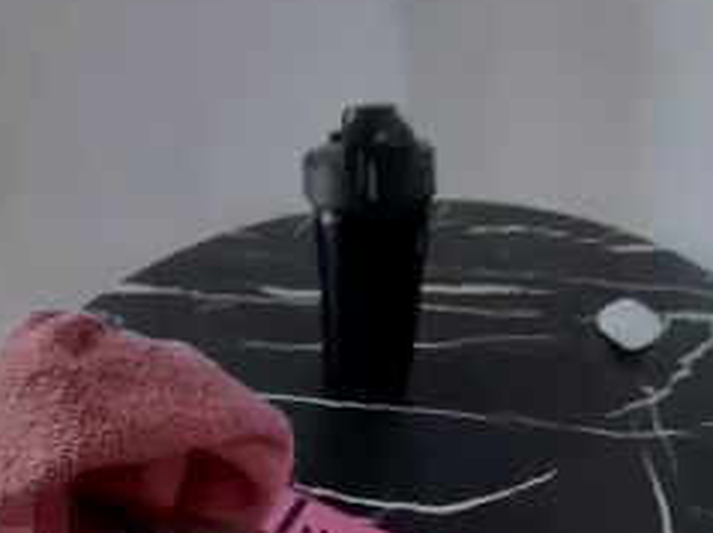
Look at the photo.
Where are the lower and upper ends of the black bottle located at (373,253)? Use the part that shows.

(368,400) and (364,106)

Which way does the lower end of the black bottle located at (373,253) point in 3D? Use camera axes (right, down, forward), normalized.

[0.02, 0.82, 0.57]

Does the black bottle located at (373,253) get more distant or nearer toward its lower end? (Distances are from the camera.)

More distant

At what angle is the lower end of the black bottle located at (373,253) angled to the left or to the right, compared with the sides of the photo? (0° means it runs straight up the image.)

To the right by 1°

